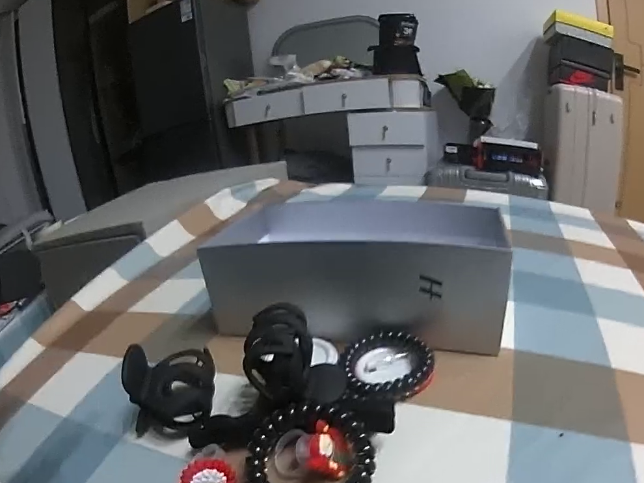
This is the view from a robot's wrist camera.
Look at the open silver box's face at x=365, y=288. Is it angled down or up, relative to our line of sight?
Down
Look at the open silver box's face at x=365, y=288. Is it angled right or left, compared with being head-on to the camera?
Left
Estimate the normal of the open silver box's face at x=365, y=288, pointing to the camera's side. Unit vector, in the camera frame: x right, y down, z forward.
x=-0.31, y=0.32, z=-0.90
